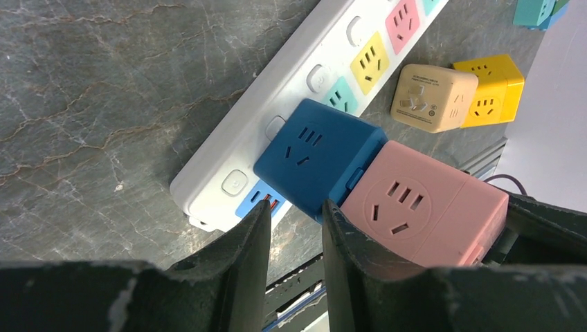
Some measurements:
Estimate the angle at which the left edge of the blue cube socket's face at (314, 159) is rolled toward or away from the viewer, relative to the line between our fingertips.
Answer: 30 degrees away from the viewer
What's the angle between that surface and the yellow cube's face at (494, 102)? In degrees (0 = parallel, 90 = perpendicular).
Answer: 75 degrees
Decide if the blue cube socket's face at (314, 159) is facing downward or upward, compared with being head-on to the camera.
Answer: upward
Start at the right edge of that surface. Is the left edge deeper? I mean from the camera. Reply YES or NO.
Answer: YES
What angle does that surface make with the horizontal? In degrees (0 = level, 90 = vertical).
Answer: 90 degrees
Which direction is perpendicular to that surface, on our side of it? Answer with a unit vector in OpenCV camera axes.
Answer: x=-0.51, y=-0.43, z=-0.74
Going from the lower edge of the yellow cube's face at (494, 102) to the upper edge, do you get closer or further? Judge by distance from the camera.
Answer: closer
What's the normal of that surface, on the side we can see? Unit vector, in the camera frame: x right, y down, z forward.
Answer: x=-0.17, y=0.73, z=-0.66
